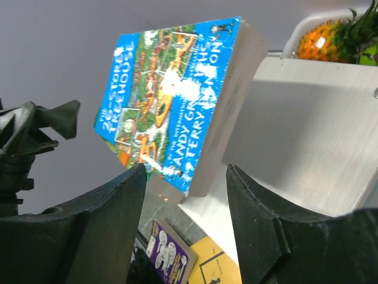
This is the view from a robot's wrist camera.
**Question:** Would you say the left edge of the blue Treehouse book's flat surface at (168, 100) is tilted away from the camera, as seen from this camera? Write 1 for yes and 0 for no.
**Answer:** 1

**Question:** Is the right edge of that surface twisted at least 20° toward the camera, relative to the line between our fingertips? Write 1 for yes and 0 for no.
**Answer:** 1

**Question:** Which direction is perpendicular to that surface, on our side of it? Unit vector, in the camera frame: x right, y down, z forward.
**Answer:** [-0.71, -0.14, -0.69]

